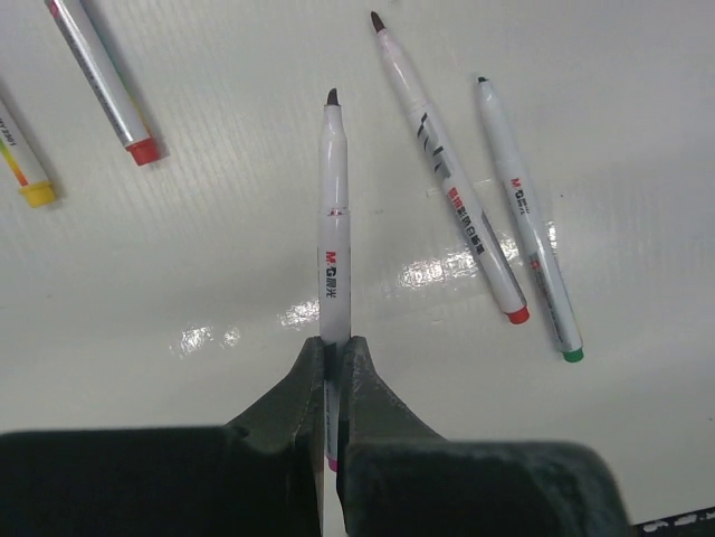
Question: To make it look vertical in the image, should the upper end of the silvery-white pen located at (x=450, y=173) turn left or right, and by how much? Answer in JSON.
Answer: {"turn": "right", "degrees": 26}

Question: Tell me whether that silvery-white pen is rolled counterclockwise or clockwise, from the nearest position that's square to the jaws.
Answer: Counterclockwise

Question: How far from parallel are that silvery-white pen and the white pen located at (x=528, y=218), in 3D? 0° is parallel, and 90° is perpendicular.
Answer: 5°

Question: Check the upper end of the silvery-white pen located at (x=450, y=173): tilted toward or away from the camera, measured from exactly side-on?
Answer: Toward

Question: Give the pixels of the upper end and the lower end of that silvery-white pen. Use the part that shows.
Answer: (x=371, y=13) and (x=522, y=322)

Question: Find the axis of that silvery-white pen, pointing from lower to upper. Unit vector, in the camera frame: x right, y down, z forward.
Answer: (-0.49, -0.83, -0.26)

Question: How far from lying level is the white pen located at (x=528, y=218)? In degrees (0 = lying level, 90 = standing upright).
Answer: 1°

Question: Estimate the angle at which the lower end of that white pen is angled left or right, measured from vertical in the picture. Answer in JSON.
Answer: {"direction": "right", "degrees": 19}

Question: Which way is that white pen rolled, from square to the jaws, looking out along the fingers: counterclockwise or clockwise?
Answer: Counterclockwise

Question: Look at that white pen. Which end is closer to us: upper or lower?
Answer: The upper end

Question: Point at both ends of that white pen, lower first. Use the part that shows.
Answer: (x=576, y=361) and (x=479, y=77)

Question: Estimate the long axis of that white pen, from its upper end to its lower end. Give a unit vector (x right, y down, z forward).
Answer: (0.43, 0.85, 0.30)

